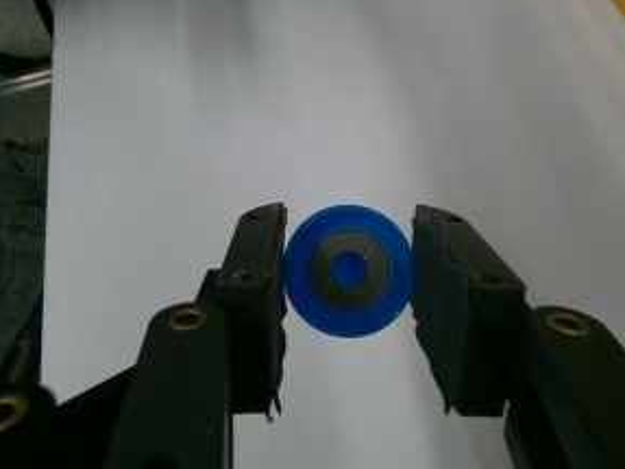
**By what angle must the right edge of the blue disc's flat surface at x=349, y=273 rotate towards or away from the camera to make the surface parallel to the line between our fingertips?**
Turn it 2° towards the camera

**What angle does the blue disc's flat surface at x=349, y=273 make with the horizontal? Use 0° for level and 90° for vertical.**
20°

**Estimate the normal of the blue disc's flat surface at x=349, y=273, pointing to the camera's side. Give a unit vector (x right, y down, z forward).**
[0.06, -0.08, -0.99]

